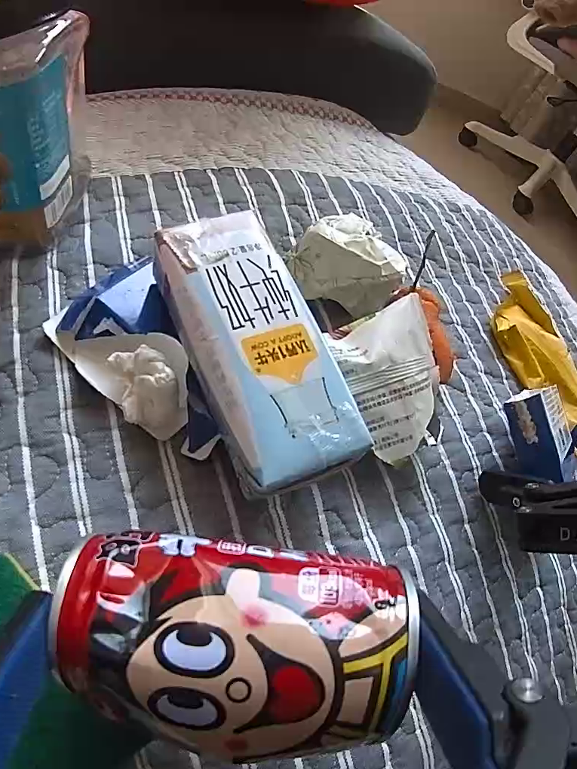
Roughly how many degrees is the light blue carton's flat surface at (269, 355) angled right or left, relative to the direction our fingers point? Right by 8 deg
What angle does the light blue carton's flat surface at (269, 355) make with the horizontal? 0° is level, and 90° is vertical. 9 deg
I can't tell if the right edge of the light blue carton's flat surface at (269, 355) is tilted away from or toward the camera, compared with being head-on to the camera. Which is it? Away
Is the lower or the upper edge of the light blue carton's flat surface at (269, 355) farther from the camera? Upper
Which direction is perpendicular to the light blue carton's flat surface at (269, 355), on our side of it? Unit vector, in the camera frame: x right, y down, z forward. (0.27, -0.36, -0.89)
